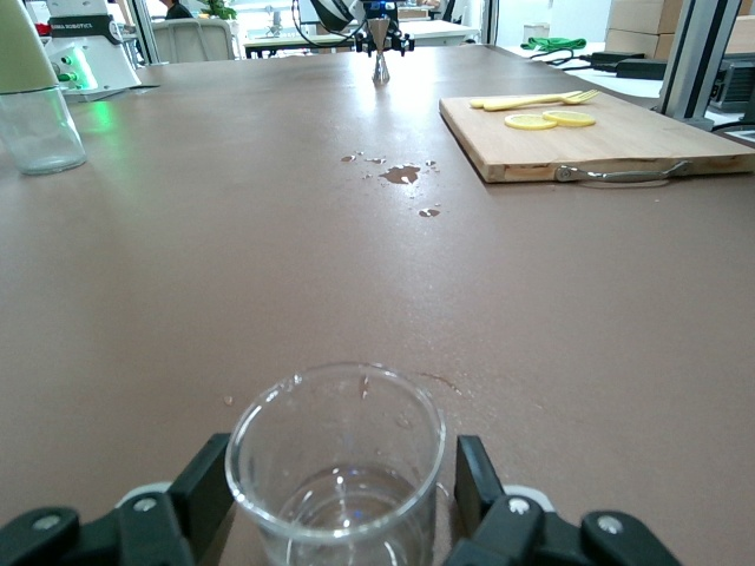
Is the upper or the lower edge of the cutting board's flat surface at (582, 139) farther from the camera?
The upper edge.
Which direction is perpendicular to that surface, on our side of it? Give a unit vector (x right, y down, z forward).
x=-0.05, y=-0.85, z=-0.53
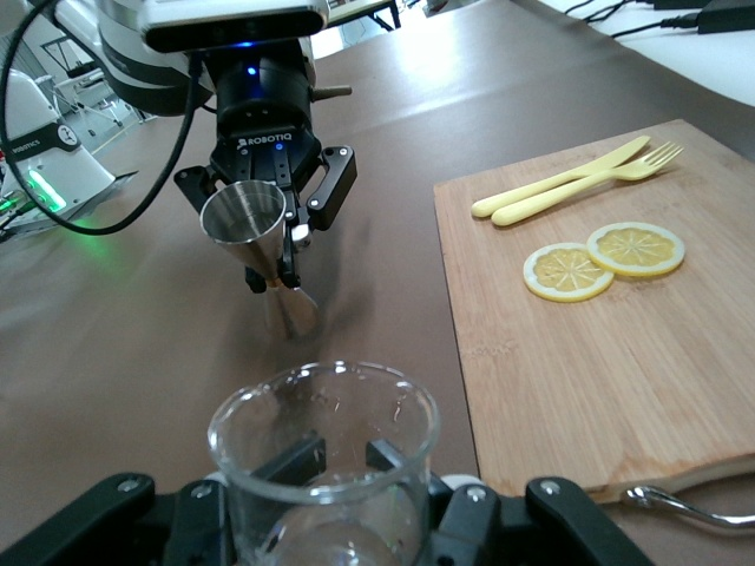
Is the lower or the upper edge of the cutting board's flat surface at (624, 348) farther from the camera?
The upper edge.
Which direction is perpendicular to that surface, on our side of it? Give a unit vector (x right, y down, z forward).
x=-0.30, y=-0.76, z=-0.58
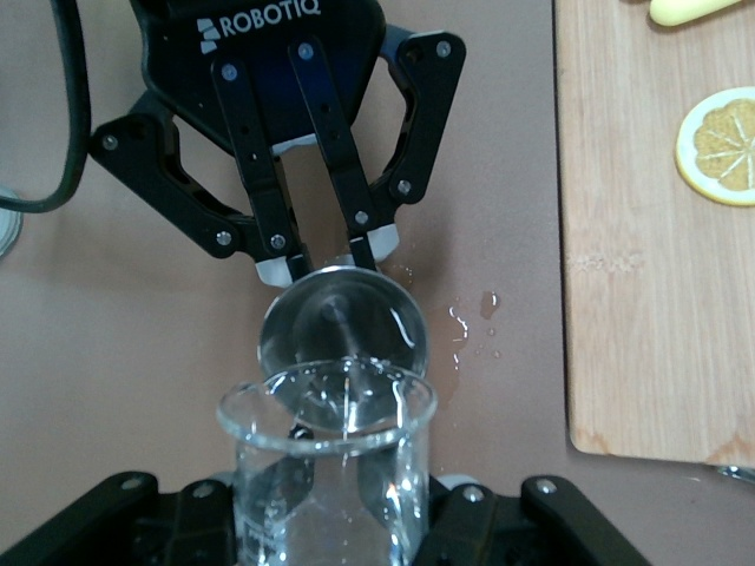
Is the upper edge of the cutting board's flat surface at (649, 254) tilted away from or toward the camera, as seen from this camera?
Away from the camera.
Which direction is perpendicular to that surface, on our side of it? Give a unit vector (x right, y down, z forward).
x=-0.31, y=-0.20, z=-0.93
